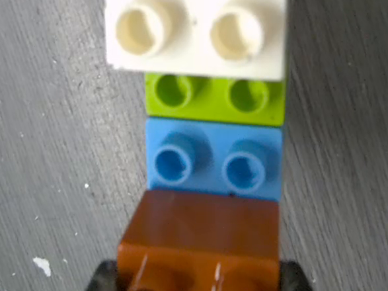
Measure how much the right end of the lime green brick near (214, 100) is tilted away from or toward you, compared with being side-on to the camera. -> 5° toward
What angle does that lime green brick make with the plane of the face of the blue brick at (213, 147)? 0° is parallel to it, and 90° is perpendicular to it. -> 2°
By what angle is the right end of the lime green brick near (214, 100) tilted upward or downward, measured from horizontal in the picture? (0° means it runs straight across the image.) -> 7° down
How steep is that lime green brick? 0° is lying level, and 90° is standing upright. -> 7°
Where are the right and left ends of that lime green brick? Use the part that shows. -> (285, 108) and (143, 92)
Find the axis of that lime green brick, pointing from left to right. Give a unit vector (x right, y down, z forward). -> x=0.99, y=0.12, z=-0.11
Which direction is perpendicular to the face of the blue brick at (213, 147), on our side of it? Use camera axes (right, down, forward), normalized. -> x=-0.18, y=0.49, z=-0.85
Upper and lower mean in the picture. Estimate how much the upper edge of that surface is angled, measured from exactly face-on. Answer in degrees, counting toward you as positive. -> 30
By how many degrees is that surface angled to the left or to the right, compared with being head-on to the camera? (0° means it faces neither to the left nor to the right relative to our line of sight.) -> 10° left
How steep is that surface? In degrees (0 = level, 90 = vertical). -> 6°
